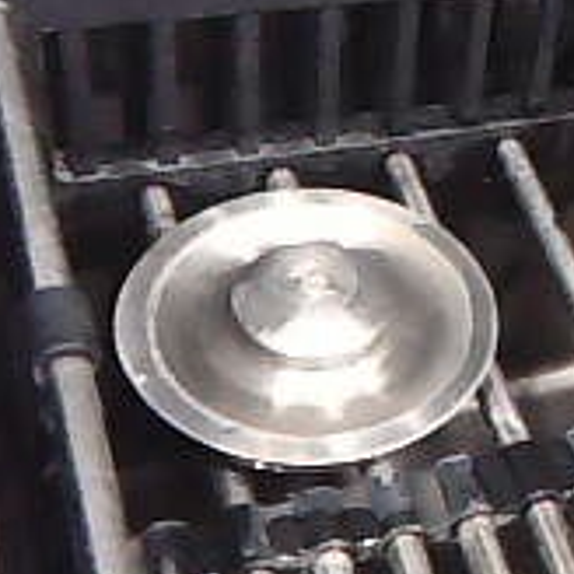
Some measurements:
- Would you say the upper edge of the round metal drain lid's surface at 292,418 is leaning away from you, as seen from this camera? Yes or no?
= Yes
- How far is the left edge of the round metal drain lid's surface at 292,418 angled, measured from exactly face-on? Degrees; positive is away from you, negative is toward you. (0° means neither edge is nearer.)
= -2
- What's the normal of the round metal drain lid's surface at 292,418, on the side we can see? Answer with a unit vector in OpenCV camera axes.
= x=0.03, y=-0.65, z=-0.76
